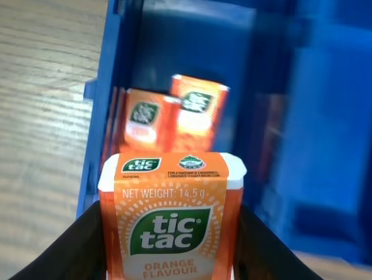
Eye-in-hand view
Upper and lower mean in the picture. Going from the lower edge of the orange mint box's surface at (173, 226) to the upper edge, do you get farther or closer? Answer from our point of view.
Closer.
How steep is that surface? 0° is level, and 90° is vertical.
15°.
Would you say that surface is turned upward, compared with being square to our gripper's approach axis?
Yes.
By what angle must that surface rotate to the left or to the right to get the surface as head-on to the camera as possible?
Turn it 6° to the left.
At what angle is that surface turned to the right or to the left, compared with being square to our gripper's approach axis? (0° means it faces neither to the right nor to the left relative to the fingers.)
7° to the right.
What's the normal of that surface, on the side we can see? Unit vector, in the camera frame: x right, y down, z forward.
[0.12, 0.41, -0.90]
